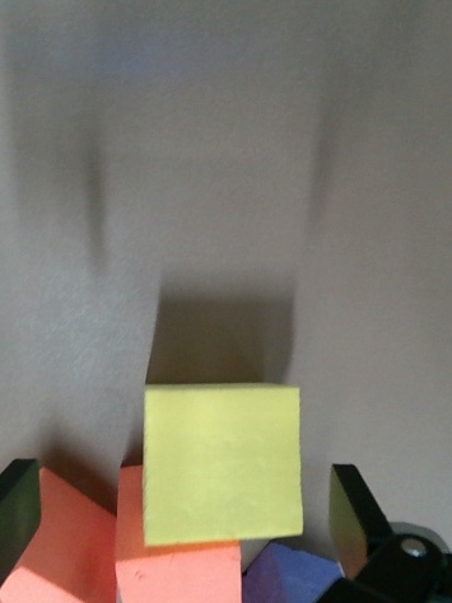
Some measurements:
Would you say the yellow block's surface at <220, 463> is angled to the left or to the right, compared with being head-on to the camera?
to the right
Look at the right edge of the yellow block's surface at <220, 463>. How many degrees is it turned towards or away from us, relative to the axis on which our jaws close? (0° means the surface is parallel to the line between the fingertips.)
9° away from us
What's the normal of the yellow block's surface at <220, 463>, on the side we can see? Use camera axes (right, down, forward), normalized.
x=0.17, y=-0.14, z=-0.98
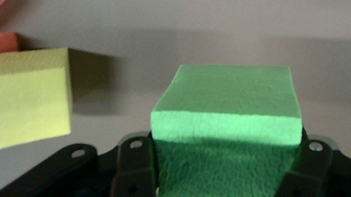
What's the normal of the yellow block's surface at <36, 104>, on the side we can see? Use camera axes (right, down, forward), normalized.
x=0.28, y=0.43, z=-0.86
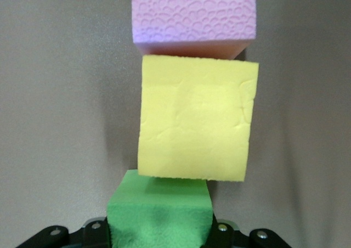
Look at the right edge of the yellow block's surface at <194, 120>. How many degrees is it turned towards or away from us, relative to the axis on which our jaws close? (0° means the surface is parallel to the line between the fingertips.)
2° away from us
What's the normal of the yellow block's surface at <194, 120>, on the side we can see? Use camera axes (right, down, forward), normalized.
x=0.02, y=0.07, z=-1.00
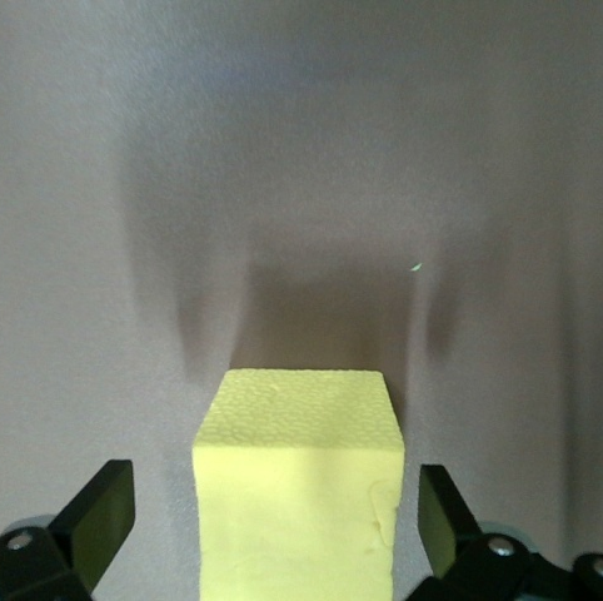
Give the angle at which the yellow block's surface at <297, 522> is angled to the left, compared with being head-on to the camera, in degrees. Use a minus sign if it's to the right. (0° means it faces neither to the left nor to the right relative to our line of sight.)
2
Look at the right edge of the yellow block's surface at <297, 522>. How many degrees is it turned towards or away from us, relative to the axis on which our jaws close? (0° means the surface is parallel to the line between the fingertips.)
0°
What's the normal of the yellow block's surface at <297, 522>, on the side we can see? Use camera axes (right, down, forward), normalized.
x=-0.02, y=0.21, z=-0.98
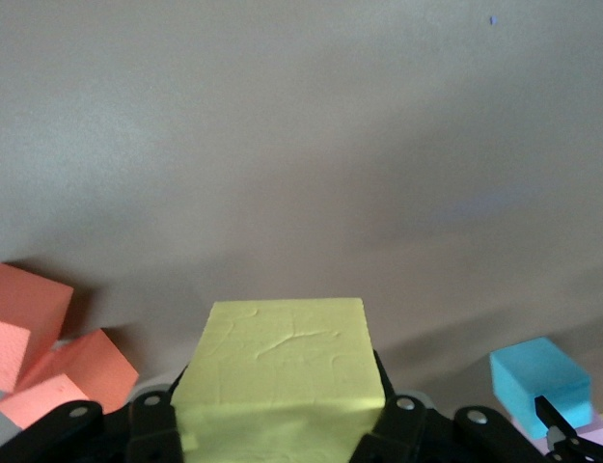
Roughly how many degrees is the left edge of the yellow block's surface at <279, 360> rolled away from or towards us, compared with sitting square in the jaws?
1° towards us
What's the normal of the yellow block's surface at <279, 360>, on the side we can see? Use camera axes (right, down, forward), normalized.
x=-0.01, y=-0.93, z=-0.36
